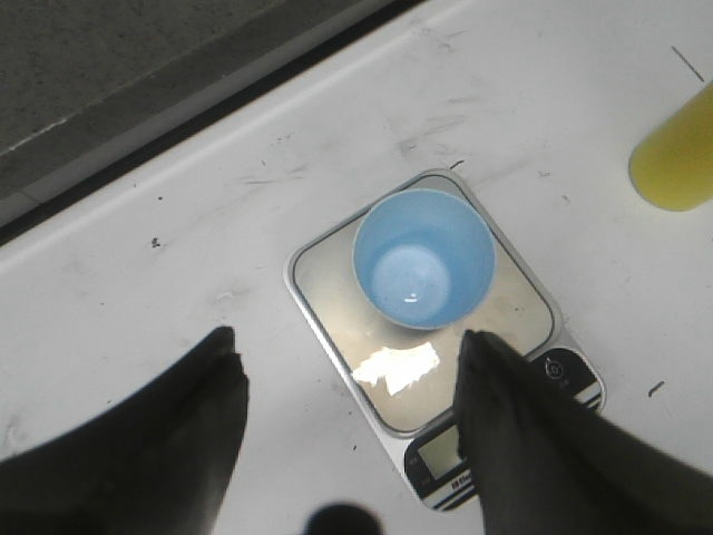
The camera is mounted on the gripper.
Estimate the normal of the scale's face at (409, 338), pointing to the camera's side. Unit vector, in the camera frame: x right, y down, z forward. x=0.00, y=-0.20, z=-0.98
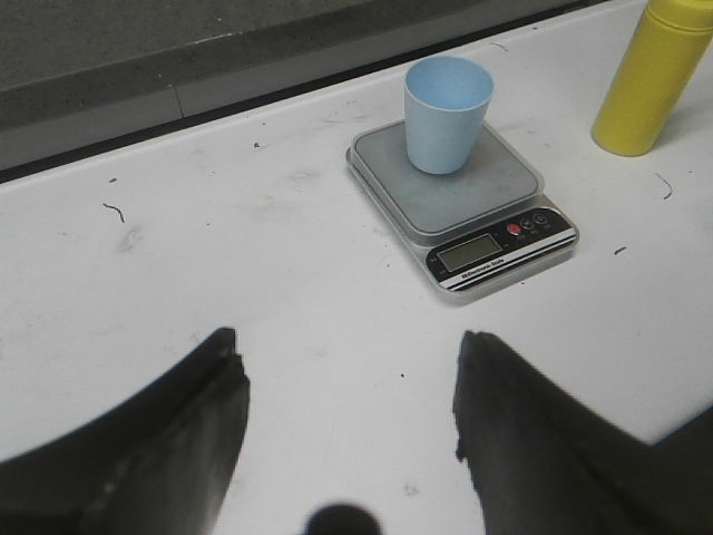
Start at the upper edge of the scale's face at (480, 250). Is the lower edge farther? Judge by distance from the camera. No
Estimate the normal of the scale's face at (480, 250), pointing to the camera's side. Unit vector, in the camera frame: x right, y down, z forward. x=0.07, y=-0.52, z=-0.85
